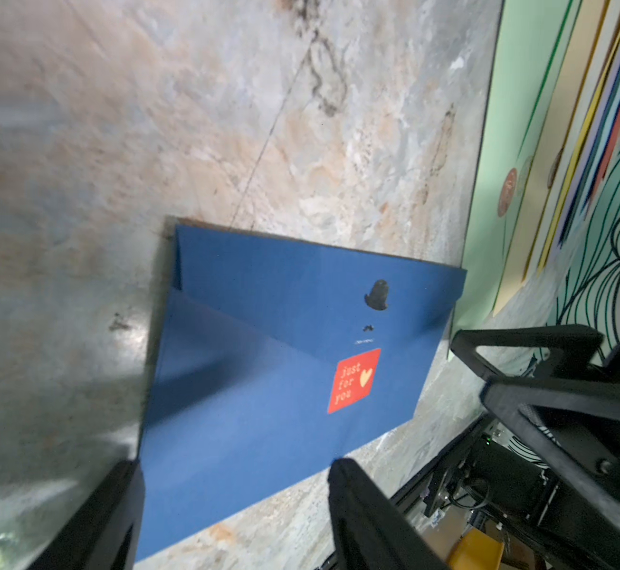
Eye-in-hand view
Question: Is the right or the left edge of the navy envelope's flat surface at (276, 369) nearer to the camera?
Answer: The left edge.

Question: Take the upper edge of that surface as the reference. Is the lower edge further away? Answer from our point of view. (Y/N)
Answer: Y

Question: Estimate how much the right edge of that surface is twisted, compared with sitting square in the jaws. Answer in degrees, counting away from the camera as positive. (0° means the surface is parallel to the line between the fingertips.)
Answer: 35

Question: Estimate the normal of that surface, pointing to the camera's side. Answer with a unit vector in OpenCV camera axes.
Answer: x=0.74, y=0.31, z=-0.60

